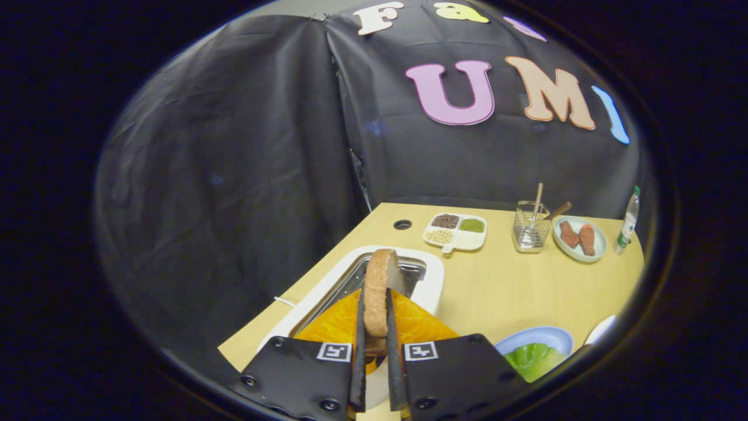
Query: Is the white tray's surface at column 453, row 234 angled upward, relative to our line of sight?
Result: yes
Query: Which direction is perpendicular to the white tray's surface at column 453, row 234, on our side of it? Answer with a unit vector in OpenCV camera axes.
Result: [-0.19, -0.87, -0.45]
